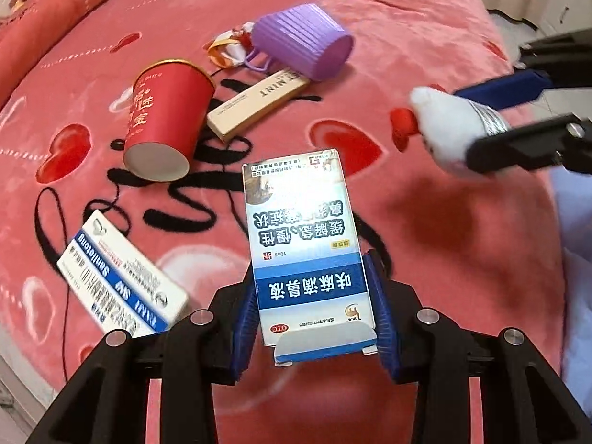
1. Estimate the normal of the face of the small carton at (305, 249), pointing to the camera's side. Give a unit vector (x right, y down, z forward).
[-0.05, -0.27, -0.96]
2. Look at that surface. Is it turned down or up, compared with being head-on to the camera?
Up
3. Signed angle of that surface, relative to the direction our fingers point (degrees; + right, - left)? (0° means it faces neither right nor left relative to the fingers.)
-1
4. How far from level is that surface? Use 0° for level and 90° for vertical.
10 deg
